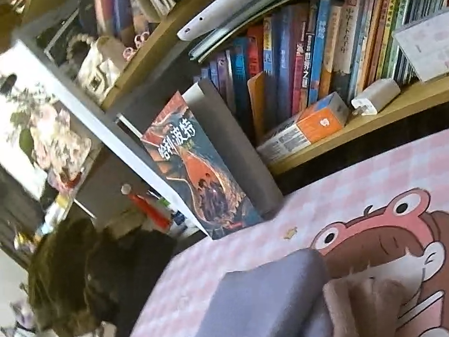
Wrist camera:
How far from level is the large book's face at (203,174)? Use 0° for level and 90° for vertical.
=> 78°
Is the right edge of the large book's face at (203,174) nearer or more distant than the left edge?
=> nearer
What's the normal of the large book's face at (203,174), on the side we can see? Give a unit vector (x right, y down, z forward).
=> (-0.66, 0.50, -0.56)
